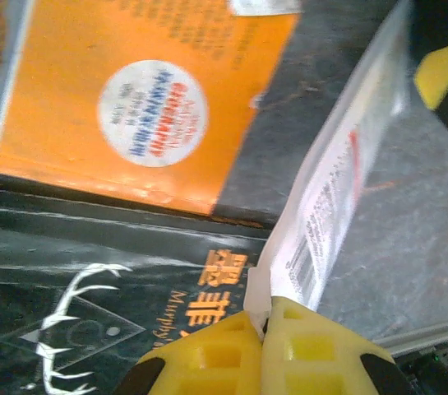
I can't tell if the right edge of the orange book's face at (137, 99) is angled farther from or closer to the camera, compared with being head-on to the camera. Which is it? Farther.
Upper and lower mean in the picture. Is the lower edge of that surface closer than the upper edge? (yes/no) No.
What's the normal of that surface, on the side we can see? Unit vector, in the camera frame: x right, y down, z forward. x=0.40, y=0.41, z=-0.82
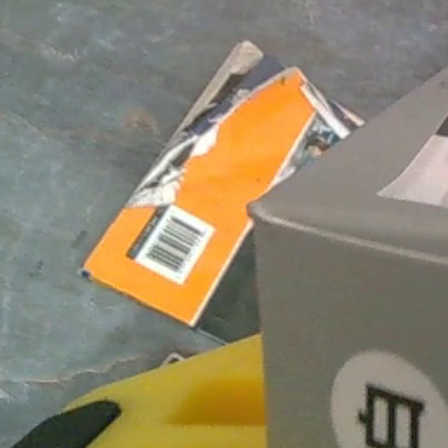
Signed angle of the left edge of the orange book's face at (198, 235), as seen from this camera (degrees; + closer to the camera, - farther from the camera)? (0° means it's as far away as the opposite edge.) 8
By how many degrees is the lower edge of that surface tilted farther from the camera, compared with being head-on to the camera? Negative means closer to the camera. -7
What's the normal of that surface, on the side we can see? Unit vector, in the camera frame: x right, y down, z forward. x=0.18, y=-0.13, z=-0.98
